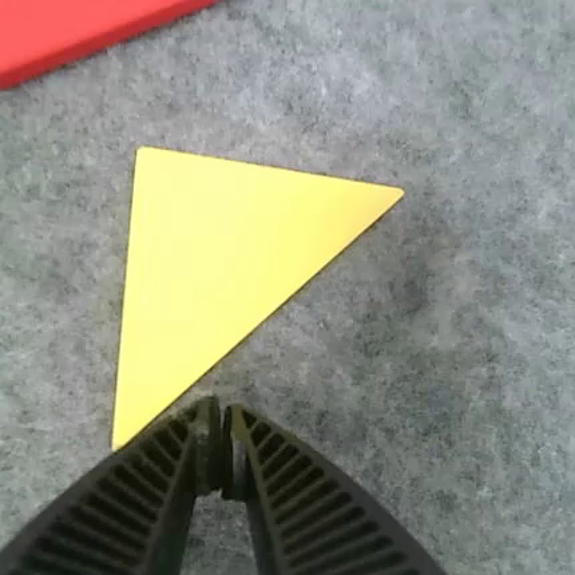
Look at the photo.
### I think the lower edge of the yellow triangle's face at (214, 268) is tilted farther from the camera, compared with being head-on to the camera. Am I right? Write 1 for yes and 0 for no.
0

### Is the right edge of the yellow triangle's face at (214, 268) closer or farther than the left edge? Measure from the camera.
farther

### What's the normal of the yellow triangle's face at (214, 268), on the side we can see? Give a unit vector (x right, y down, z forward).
[0.30, -0.12, -0.95]

